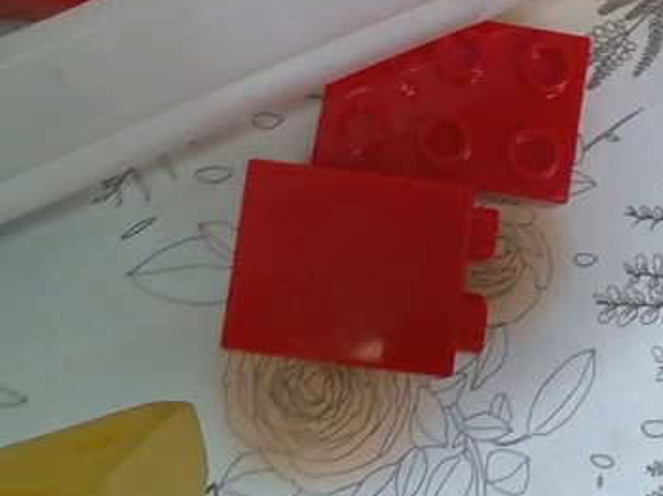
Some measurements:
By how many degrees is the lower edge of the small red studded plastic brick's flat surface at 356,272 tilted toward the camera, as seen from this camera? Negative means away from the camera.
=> -2
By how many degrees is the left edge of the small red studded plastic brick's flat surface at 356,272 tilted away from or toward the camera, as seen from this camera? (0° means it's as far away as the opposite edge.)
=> away by 7°
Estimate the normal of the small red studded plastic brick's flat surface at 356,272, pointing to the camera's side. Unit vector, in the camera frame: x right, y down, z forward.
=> (-0.16, 0.01, -0.99)
